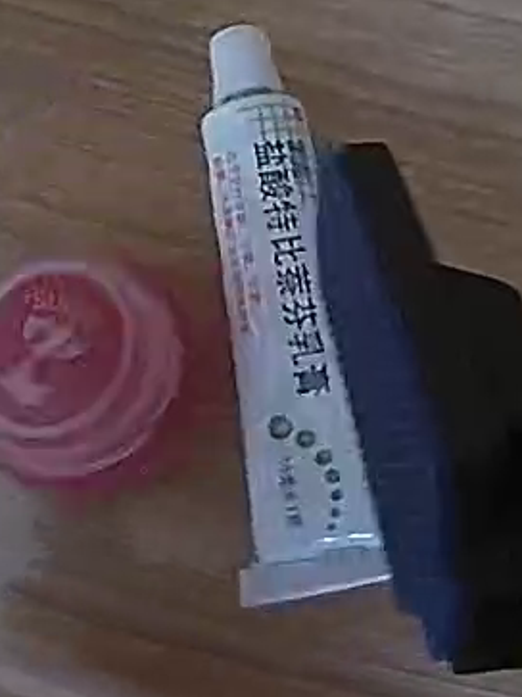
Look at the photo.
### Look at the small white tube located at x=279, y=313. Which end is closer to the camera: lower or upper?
lower

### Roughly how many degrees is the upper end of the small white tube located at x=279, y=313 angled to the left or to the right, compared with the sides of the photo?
6 degrees left

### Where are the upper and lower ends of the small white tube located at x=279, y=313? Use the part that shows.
x=244, y=24 and x=309, y=600

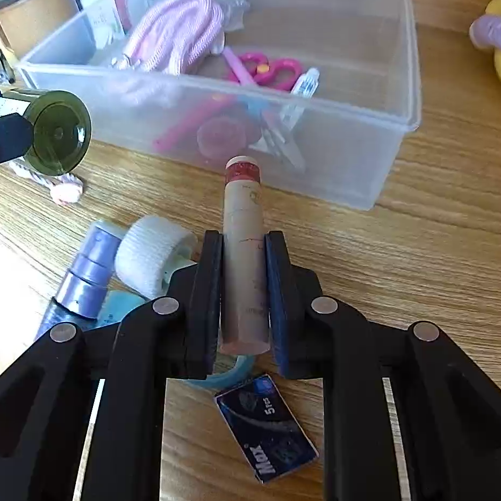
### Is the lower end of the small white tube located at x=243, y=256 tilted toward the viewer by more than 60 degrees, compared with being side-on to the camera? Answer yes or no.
no

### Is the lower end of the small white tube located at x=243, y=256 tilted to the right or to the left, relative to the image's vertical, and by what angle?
1 degree right

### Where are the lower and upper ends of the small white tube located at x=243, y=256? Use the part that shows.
x=244, y=355 and x=242, y=156

